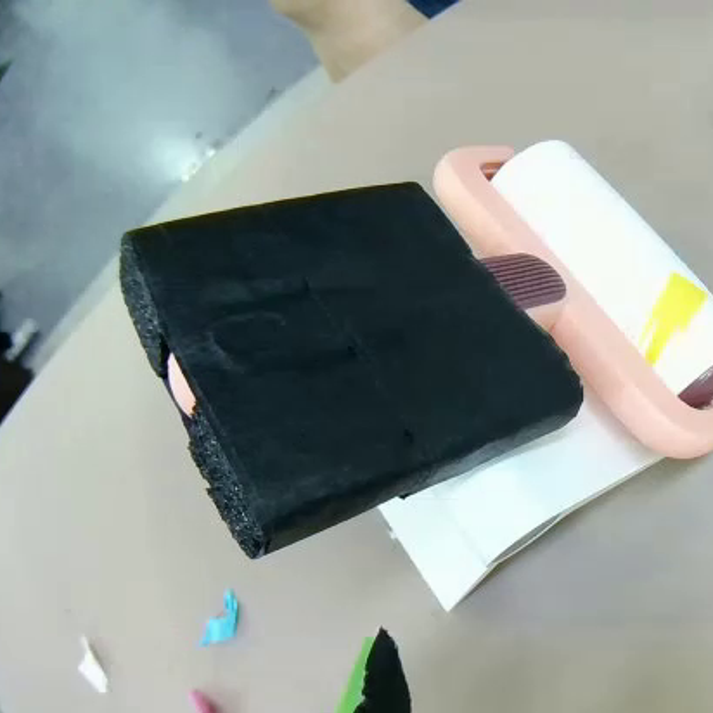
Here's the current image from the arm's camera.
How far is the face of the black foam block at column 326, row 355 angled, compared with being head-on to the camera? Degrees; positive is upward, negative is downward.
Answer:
37
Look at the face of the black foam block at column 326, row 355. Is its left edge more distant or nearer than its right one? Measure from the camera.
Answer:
nearer
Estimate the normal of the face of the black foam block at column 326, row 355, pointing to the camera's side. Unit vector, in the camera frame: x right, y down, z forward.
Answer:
(0.23, -0.59, -0.77)
